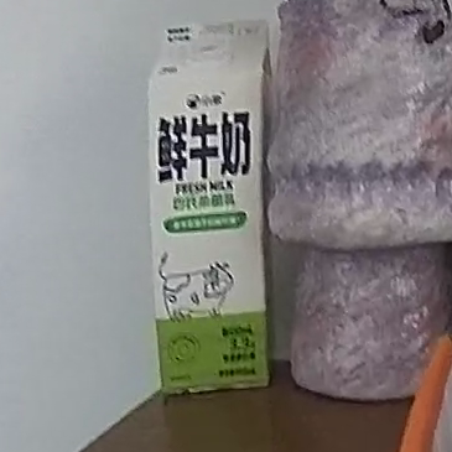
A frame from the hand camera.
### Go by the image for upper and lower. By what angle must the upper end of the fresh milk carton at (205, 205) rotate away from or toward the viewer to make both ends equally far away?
Turn it away from the viewer by 4°

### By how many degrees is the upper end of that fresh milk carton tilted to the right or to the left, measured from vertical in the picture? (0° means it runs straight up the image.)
Left by 1°

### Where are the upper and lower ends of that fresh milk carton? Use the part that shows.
(209, 23) and (213, 389)

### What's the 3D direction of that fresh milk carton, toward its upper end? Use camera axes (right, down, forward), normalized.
(-0.05, -0.99, -0.09)

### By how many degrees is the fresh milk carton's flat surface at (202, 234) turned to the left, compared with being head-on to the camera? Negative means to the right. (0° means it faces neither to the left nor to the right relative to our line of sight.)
10

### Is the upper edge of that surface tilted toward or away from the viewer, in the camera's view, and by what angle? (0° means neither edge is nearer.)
Toward by 6°

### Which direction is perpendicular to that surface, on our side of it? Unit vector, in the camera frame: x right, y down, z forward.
(-0.15, 0.10, -0.98)

